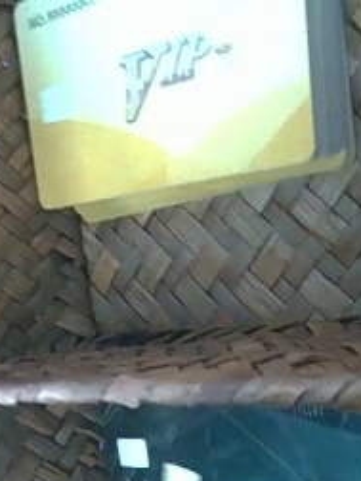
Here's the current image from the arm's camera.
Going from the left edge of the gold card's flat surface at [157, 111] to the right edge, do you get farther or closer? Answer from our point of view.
Closer.
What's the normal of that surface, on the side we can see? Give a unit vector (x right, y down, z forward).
(-0.58, 0.08, -0.81)
